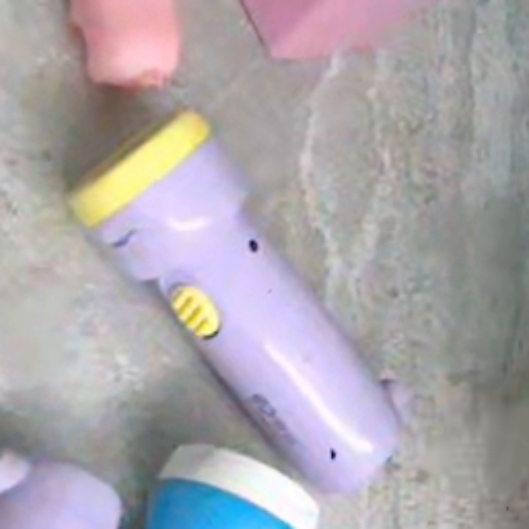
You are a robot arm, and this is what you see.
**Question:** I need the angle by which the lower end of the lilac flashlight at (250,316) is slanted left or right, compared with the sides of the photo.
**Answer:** Right by 39 deg.

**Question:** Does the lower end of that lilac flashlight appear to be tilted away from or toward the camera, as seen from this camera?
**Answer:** Away.

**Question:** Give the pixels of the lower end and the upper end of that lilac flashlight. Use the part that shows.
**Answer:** (377,476) and (120,153)

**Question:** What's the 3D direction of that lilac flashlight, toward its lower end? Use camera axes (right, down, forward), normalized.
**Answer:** x=0.62, y=0.76, z=0.21

